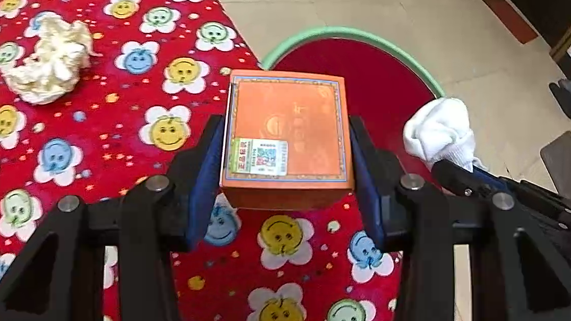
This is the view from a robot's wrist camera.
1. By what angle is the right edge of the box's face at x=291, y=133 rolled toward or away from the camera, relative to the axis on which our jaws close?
4° away
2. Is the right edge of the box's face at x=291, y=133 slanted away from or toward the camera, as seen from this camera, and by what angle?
5° away
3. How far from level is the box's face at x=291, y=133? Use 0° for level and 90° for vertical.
14°
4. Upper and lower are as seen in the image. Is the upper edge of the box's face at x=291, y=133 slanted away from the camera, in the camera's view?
Yes
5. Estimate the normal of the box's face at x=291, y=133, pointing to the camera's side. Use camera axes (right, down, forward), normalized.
x=0.07, y=-0.22, z=-0.97
